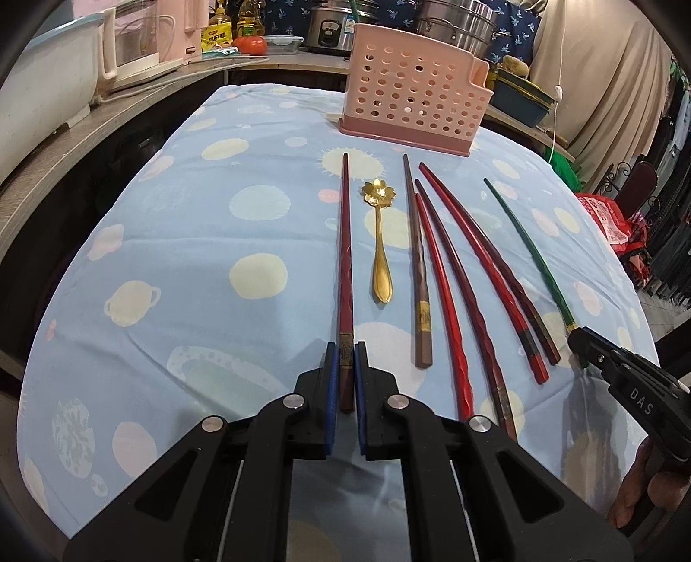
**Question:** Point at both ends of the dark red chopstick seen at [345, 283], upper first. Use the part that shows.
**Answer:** [344, 152] and [346, 413]

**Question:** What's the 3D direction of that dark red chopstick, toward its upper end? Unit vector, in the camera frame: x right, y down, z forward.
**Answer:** [0.00, -0.79, 0.62]

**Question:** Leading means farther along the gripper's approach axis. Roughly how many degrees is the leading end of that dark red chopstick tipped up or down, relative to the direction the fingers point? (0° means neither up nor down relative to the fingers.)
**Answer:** Up by 36 degrees.

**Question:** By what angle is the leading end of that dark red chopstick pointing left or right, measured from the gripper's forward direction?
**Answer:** 0 degrees.

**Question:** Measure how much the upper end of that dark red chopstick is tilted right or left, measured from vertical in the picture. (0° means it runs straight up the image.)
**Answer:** 0 degrees.

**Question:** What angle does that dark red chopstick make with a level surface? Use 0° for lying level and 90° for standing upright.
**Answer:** 2 degrees.

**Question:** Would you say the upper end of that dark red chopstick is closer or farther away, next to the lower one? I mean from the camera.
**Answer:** Farther away.

